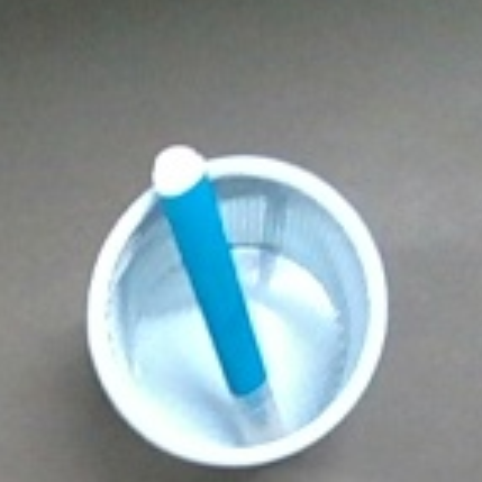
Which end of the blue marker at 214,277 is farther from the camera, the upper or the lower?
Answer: the lower end
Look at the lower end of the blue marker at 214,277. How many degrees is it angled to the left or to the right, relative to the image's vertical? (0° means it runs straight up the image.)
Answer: 18° to the right
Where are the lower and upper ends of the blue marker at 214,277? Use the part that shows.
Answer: 254,401 and 172,147
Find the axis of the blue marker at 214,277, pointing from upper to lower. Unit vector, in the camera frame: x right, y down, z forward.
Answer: x=0.23, y=0.69, z=0.68
